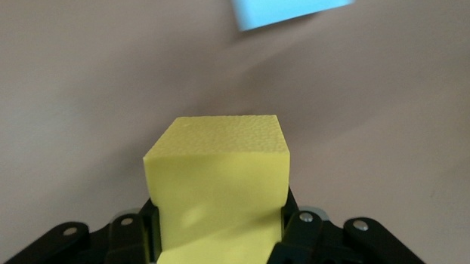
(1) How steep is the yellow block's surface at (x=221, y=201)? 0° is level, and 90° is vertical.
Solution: 2 degrees
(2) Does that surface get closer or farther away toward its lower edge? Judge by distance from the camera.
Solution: Farther away
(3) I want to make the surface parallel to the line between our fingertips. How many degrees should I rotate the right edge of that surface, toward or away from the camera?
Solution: Turn it away from the camera by 2 degrees
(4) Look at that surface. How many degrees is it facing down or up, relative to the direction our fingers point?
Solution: Down by 6 degrees
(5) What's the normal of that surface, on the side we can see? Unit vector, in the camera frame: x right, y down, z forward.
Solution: [-0.05, 0.37, -0.93]
